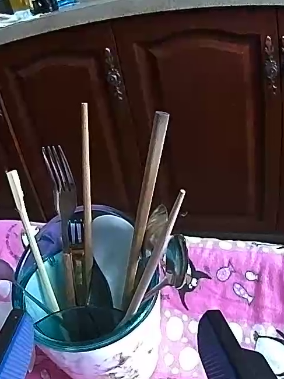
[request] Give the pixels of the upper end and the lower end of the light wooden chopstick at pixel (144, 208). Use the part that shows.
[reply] (162, 111) and (123, 304)
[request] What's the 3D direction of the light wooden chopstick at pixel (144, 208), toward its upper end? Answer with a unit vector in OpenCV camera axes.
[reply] x=0.17, y=-0.89, z=-0.42
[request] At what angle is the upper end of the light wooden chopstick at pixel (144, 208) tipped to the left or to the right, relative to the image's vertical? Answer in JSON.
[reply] {"direction": "right", "degrees": 11}
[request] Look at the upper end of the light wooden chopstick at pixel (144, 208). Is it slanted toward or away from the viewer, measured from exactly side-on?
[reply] Toward.
